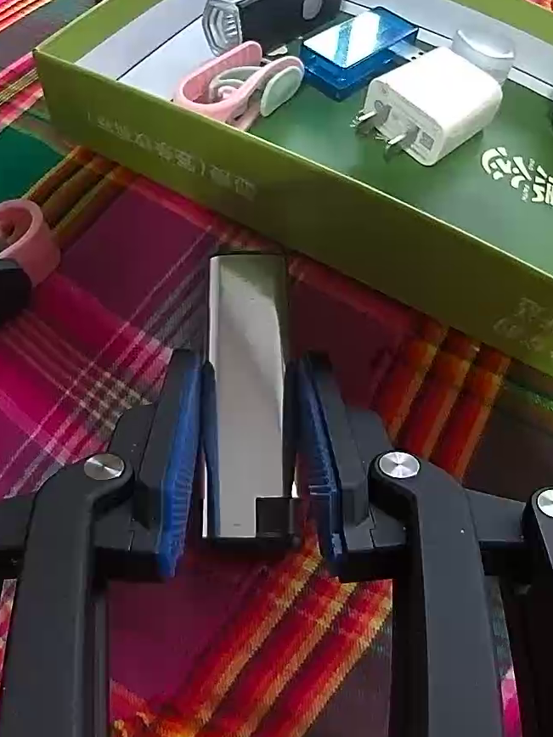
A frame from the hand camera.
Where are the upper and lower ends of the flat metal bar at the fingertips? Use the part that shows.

(247, 251) and (250, 548)

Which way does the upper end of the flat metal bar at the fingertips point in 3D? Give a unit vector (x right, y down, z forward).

[-0.04, -0.92, 0.40]

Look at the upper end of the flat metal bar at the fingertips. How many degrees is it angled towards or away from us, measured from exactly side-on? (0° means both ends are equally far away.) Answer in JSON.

{"direction": "away", "degrees": 22}

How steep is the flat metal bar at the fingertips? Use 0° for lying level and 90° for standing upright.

1 degree

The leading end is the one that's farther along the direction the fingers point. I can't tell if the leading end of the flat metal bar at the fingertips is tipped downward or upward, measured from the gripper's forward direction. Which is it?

up

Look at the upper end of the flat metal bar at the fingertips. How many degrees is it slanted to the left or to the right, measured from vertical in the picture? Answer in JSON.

{"direction": "left", "degrees": 1}

